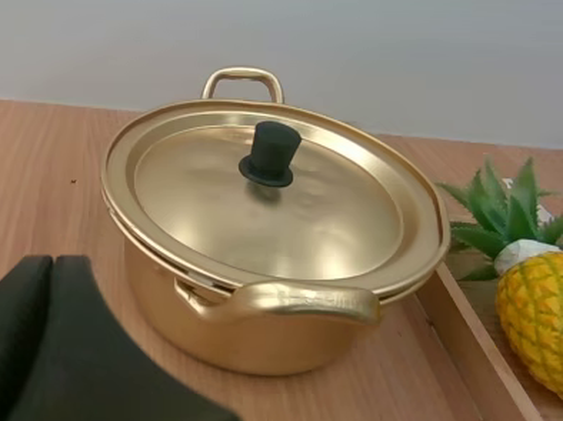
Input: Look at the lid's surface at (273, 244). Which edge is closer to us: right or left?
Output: Left
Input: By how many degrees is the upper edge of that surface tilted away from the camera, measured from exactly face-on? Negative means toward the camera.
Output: 51
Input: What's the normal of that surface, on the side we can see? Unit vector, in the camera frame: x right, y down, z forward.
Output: [0.21, -0.79, -0.57]
